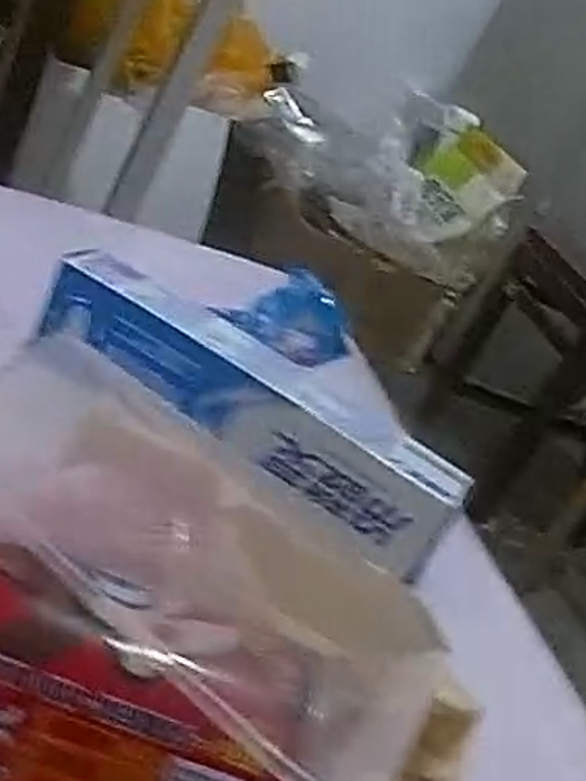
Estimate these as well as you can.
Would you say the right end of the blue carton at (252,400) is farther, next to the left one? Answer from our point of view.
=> Nope.
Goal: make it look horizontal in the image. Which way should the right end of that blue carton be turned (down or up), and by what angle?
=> Turn it 35° up.
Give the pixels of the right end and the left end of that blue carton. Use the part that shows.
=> (441,539) and (58,267)
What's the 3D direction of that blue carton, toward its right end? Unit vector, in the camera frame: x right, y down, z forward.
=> (0.80, 0.57, -0.16)
